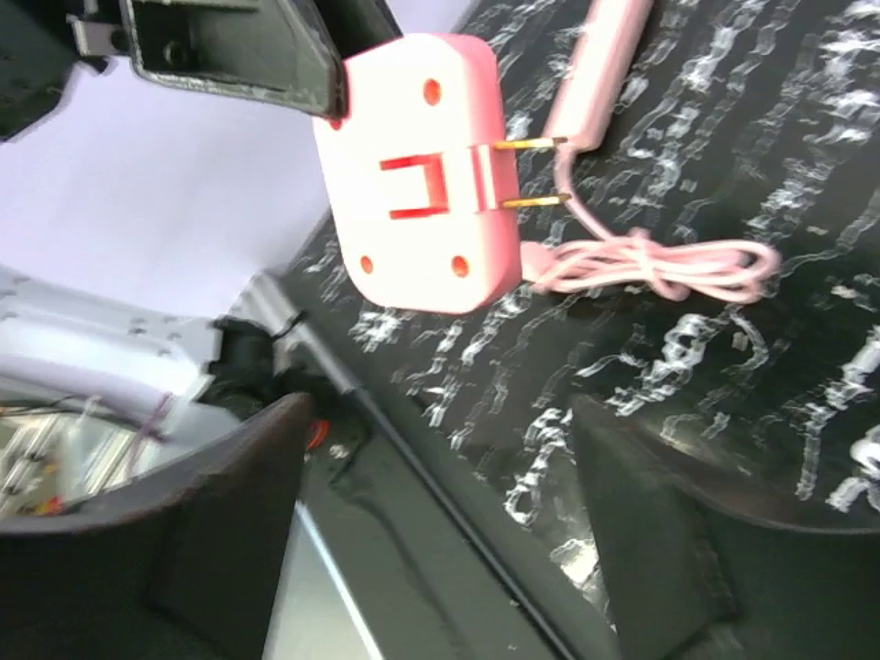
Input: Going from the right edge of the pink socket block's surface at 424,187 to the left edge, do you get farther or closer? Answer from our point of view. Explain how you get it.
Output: Normal (right, down, forward): x=-0.62, y=0.36, z=-0.70
Result: farther
